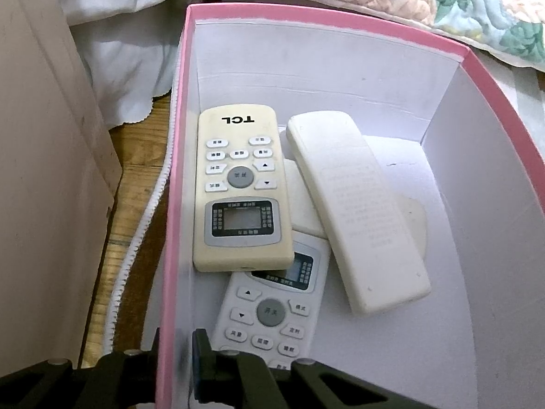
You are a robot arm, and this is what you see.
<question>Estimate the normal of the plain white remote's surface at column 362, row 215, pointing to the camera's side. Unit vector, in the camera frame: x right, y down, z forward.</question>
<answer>x=0.12, y=-0.53, z=-0.84</answer>
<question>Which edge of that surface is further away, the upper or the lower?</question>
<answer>Upper</answer>
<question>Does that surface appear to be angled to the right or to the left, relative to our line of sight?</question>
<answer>Right</answer>
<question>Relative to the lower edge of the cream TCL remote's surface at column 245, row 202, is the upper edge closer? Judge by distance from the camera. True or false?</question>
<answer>False</answer>
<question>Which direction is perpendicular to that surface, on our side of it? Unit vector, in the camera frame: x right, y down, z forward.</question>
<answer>x=0.10, y=-0.54, z=-0.84</answer>
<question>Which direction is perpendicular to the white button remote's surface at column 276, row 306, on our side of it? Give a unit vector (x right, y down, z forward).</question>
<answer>x=0.18, y=-0.52, z=-0.83</answer>
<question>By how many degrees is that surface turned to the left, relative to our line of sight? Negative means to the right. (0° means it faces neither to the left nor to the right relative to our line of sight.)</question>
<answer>-12</answer>
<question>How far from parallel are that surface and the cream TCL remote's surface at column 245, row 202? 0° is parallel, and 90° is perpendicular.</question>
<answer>4 degrees</answer>
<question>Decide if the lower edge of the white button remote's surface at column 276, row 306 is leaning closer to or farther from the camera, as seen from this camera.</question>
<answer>Closer</answer>
